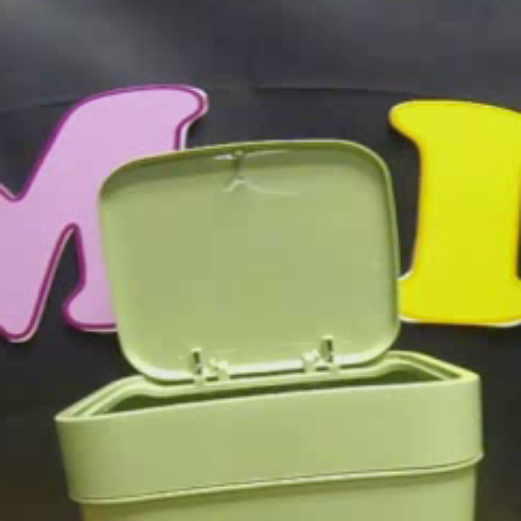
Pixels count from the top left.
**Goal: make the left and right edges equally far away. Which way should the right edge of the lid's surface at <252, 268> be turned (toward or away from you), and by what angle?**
Turn it toward me by 2 degrees

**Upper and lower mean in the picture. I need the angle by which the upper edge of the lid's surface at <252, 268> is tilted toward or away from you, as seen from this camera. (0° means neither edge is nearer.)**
Away by 3 degrees

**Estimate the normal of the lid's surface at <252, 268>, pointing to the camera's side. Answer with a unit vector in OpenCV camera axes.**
[0.05, -0.07, -1.00]

